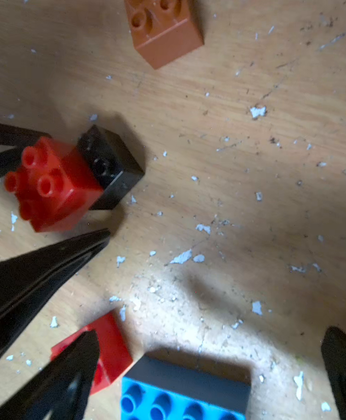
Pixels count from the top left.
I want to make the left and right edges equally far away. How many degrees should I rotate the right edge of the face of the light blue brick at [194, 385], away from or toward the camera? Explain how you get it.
Normal (right, down, forward): (0.03, -1.00, -0.04)
Result: turn it 2 degrees toward the camera
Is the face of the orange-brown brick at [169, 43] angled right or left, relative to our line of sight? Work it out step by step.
Normal (right, down, forward): (0.21, 0.97, -0.12)
Result: right
